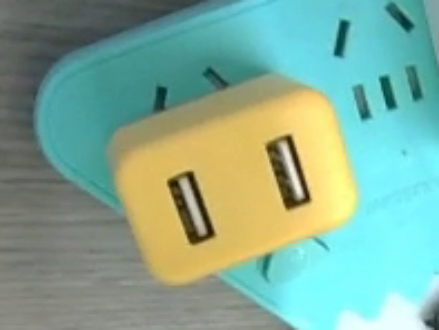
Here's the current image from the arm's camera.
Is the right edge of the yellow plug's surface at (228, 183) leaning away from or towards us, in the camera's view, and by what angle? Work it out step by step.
Normal (right, down, forward): (0.06, 0.15, -0.99)
Result: away from us by 4°

